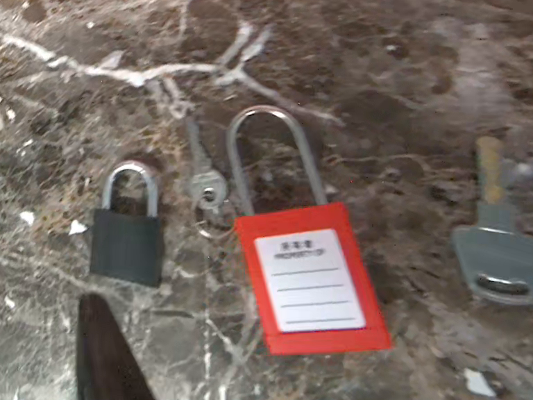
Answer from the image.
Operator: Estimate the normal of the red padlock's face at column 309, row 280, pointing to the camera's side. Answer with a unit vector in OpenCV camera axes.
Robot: [-0.02, -0.07, -1.00]
